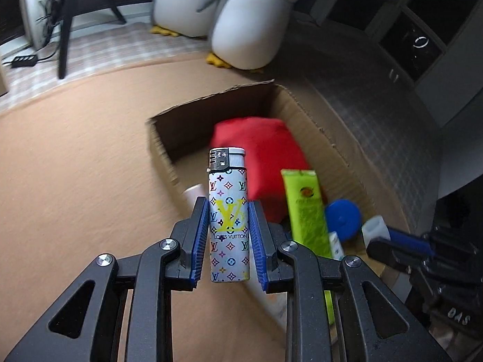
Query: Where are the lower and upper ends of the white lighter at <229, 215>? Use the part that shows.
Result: <231, 282> and <227, 147>
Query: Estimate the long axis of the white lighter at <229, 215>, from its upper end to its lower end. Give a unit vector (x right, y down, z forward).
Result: [0.04, 0.98, -0.20]
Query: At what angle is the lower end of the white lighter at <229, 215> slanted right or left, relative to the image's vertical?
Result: 2° right
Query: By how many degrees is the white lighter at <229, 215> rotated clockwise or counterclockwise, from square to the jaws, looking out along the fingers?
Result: 2° counterclockwise
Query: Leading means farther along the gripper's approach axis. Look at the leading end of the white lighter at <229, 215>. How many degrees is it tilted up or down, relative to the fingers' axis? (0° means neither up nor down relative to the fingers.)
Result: 54° up
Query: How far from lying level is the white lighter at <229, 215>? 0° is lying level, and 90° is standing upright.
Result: 11°
